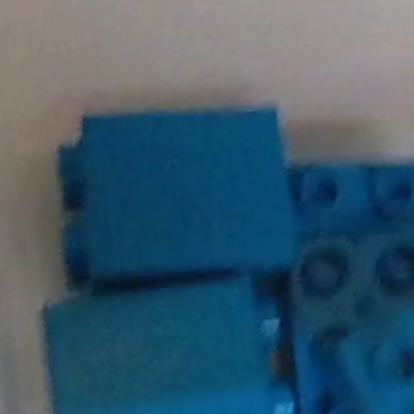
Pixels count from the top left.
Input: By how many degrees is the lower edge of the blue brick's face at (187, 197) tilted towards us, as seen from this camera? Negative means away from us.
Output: 17
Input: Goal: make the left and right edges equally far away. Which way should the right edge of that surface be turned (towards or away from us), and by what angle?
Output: Turn it towards us by 4°.
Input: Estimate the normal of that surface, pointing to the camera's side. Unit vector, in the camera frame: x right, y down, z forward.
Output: [0.08, -0.29, -0.95]
